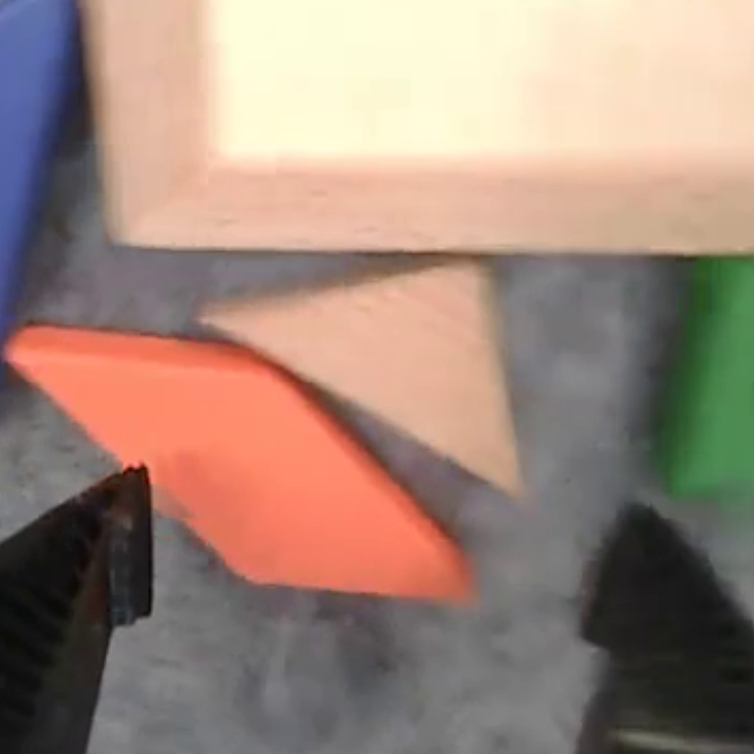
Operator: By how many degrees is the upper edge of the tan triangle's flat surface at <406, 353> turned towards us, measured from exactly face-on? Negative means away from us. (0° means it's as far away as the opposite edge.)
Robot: 30
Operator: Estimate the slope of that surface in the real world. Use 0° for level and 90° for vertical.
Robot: 3 deg
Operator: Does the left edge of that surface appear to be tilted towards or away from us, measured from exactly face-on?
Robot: towards
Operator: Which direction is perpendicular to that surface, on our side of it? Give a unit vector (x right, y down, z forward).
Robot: x=0.16, y=0.51, z=-0.85
